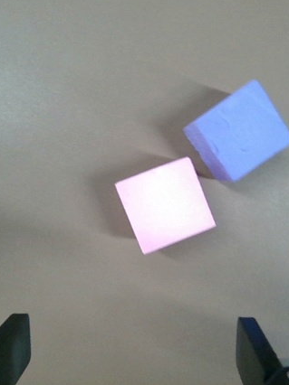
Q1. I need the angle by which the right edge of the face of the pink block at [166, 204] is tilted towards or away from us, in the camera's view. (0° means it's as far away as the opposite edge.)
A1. away from us by 7 degrees

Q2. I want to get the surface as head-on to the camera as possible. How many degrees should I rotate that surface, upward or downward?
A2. turn it upward by 4 degrees

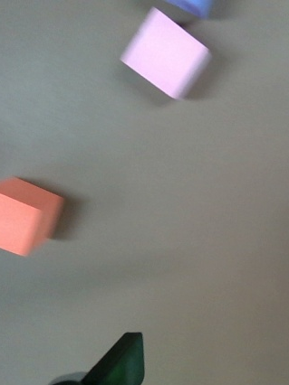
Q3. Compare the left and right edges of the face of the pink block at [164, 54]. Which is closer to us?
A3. the right edge

